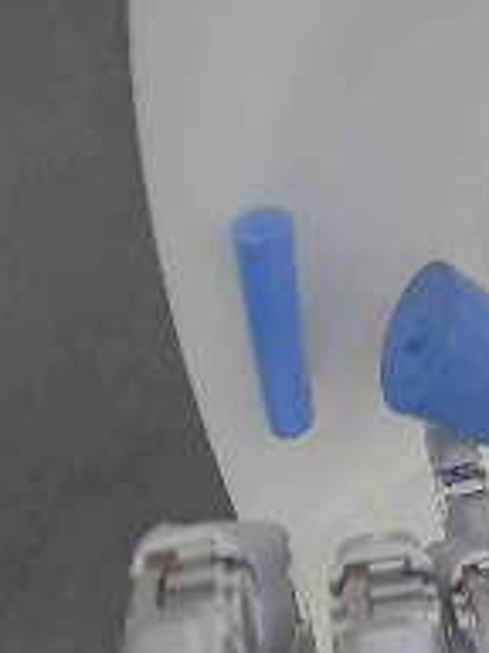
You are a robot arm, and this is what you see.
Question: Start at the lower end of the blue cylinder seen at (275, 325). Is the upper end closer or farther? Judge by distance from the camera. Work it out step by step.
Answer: Ends: upper (260, 209); lower (295, 437)
Axis, lower to upper (right, down, forward): (-0.22, -0.83, -0.52)
Result: Closer

